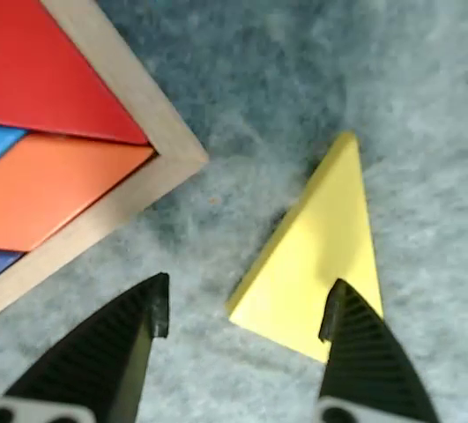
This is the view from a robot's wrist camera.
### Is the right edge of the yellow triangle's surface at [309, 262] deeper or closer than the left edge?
Deeper

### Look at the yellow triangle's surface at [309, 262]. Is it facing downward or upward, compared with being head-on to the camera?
Downward

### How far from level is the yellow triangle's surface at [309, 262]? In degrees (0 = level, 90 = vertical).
1 degree

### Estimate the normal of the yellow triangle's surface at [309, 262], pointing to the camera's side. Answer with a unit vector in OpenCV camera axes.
[0.14, 0.38, -0.92]

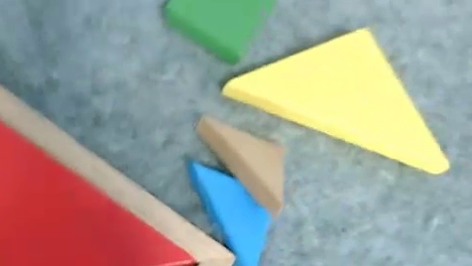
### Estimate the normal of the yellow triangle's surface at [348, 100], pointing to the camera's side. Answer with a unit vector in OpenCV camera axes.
[0.28, -0.41, -0.87]

